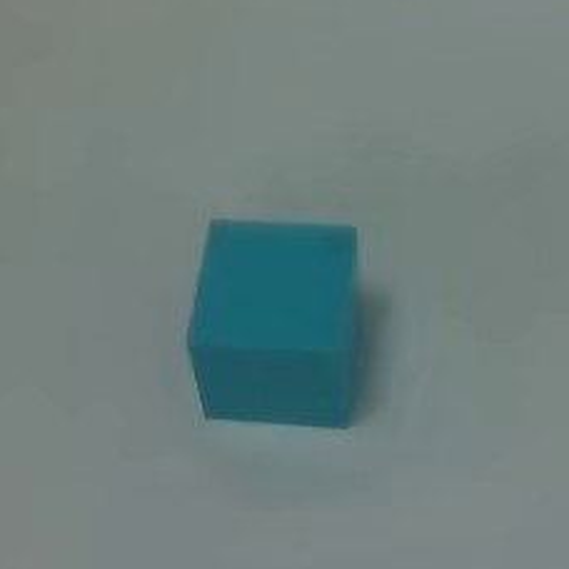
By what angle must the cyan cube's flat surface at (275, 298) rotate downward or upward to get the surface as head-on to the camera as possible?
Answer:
Turn it down by 33°.
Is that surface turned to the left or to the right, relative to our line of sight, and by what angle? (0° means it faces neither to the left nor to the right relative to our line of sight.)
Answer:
Left by 5°.
